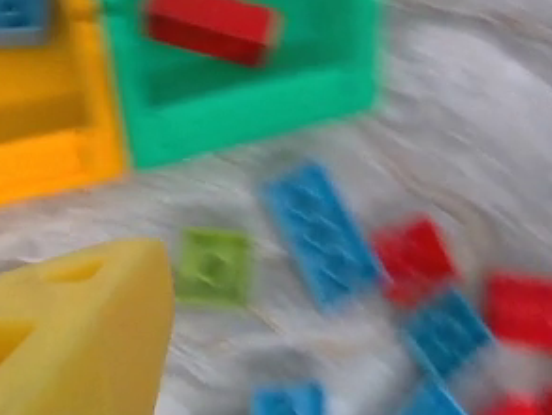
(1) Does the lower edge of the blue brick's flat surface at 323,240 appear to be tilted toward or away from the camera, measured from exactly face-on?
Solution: toward
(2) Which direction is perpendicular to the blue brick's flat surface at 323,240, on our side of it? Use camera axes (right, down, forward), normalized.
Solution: x=0.05, y=-0.19, z=-0.98
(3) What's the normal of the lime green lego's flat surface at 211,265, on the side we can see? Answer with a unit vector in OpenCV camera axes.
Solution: x=0.09, y=-0.14, z=-0.99
